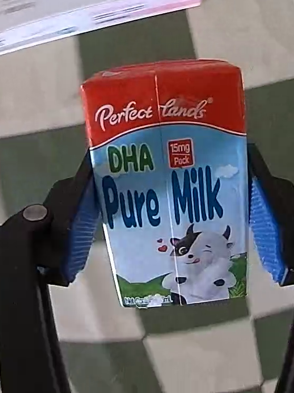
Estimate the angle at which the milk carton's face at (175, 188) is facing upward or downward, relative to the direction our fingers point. up by 18 degrees
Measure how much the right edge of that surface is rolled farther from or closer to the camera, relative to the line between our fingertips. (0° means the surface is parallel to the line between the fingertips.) farther by 1 degree
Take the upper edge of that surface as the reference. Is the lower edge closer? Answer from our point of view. no
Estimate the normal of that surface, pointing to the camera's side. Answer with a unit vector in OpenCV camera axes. (-0.04, 0.35, -0.94)
